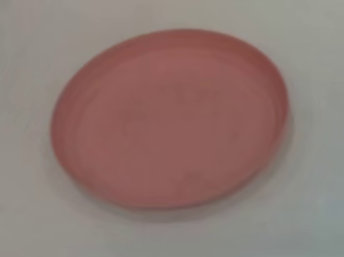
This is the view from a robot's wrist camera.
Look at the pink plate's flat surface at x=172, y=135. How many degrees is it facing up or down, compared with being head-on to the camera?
41° up

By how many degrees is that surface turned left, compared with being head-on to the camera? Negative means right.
15

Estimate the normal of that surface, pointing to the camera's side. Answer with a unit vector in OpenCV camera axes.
(-0.20, -0.65, -0.74)

